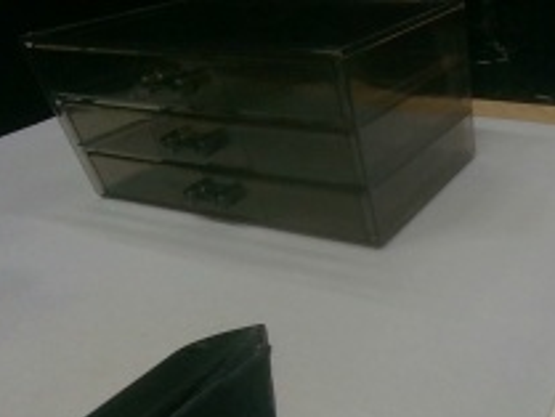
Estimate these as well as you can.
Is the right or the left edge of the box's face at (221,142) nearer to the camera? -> the right edge
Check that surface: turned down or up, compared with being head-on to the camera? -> down
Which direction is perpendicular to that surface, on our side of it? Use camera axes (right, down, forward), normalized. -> [-0.65, 0.44, -0.61]
